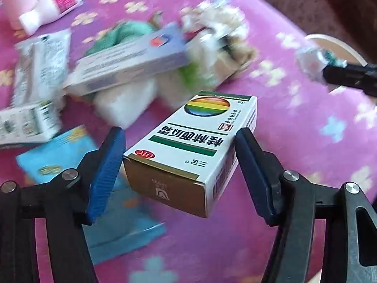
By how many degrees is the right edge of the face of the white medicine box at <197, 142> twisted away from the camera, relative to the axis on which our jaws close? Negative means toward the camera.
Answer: -5
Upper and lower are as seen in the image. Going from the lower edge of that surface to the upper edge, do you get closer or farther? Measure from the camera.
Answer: farther
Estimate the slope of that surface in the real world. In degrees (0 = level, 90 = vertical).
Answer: 32 degrees
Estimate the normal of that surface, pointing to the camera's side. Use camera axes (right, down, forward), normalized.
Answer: (-0.07, -0.81, -0.58)
